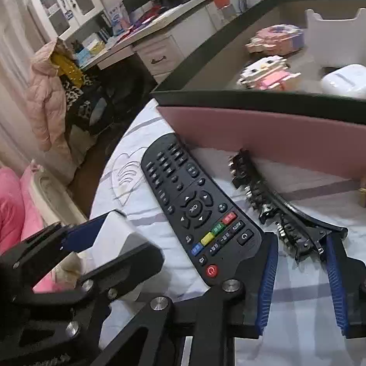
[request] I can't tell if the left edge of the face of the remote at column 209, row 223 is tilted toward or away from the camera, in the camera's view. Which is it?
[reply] away from the camera
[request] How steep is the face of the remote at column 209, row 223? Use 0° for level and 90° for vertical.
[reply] 2 degrees
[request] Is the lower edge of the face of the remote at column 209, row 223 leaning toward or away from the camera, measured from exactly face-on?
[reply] toward the camera
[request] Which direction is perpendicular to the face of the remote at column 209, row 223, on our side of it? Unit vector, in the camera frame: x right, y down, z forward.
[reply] x=-0.54, y=-0.51, z=-0.67
